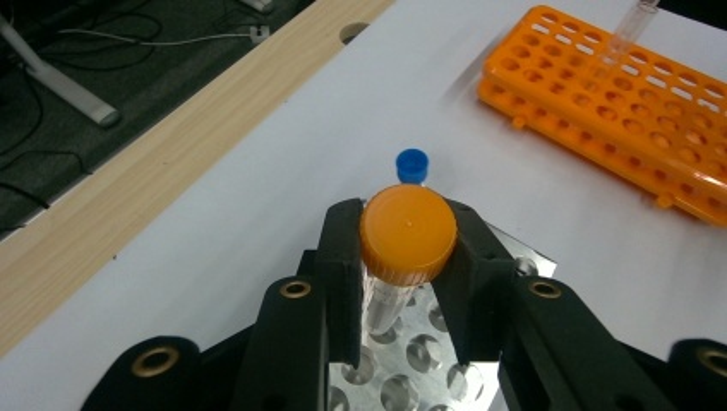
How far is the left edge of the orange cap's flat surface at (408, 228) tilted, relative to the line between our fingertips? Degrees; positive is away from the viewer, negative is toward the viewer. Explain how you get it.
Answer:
Normal (right, down, forward): [-0.03, -0.48, -0.88]
Line between the fingertips: [1.00, 0.00, 0.00]
Result: 2
